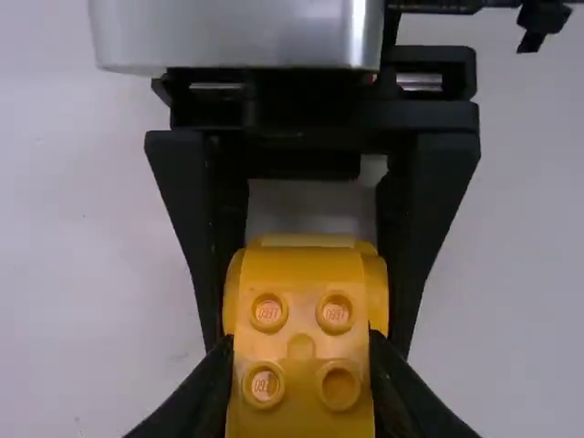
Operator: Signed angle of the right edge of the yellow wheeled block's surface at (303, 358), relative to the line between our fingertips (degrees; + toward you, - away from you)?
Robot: 3
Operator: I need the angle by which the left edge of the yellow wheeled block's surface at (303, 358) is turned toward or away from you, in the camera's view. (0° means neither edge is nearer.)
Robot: 3° away from me
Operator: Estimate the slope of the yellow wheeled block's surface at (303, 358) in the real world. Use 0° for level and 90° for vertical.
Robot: 1°
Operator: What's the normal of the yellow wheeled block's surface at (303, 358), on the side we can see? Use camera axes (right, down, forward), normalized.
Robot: (-0.08, -0.45, -0.89)
